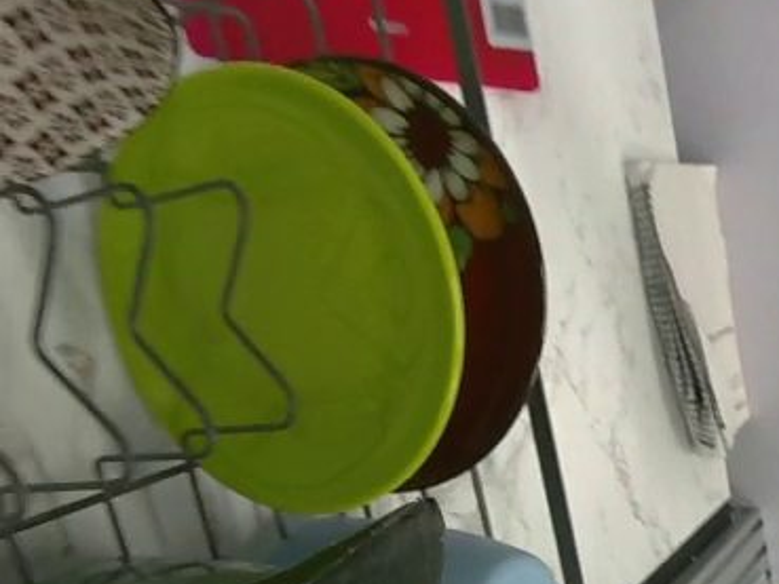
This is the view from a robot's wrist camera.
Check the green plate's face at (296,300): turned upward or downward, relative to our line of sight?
downward
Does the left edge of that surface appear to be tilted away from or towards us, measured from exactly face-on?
away from us
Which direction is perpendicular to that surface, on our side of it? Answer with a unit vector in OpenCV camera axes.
(-0.57, 0.11, -0.81)
